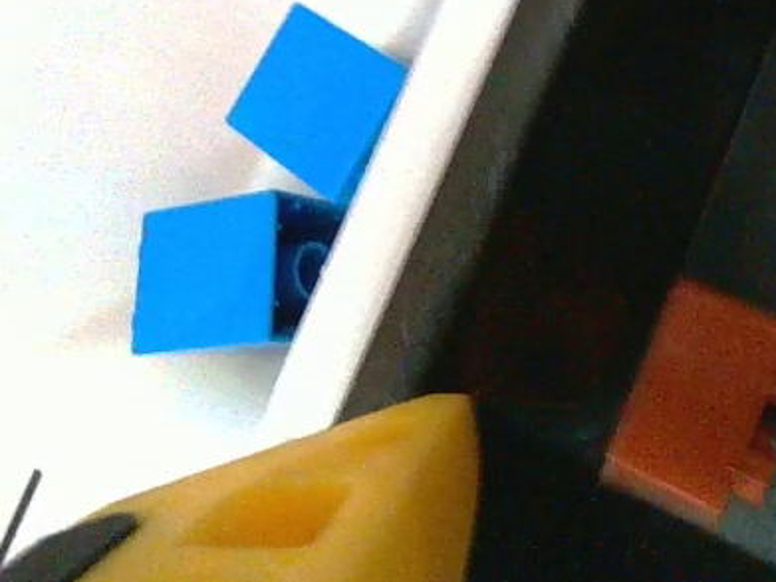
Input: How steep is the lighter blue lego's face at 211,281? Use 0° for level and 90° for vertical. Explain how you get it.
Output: Normal (right, down, forward): x=-0.62, y=-0.07, z=-0.78
Up: x=-0.58, y=-0.05, z=-0.81
Result: 3 degrees
